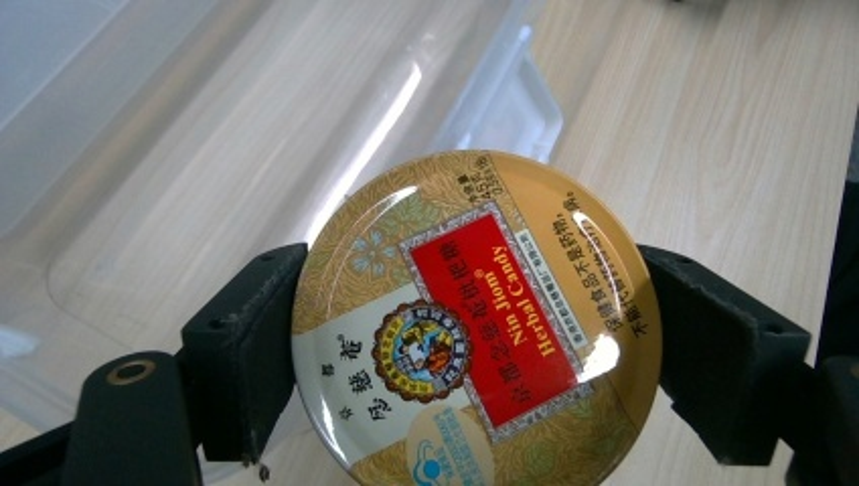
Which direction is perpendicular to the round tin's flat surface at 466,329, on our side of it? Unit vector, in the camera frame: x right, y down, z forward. [0.01, -0.15, -0.99]
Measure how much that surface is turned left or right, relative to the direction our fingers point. Right by 1 deg.
